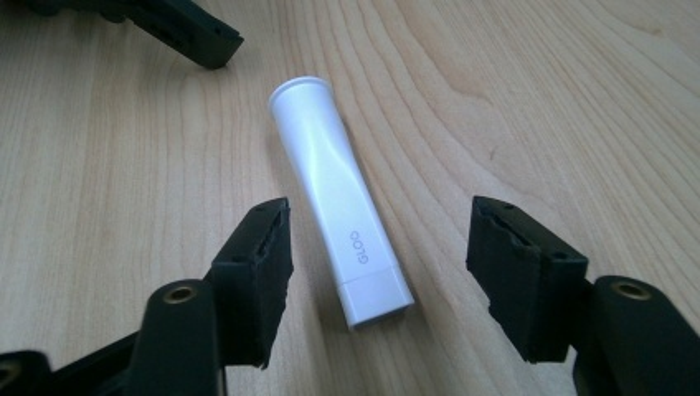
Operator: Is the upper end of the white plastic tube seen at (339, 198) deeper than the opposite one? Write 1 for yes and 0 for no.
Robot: 1
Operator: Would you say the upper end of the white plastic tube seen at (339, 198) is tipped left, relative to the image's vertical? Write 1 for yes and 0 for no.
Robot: 1
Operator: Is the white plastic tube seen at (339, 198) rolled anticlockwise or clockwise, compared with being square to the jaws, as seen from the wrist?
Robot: Anticlockwise.
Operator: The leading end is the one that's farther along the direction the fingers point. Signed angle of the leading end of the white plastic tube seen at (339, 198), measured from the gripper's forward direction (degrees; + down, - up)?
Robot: -47
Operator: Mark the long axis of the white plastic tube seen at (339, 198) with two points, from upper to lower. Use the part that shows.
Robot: (291, 80) and (386, 315)
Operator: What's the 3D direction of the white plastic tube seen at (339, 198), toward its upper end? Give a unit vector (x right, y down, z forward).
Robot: [-0.35, -0.85, 0.40]
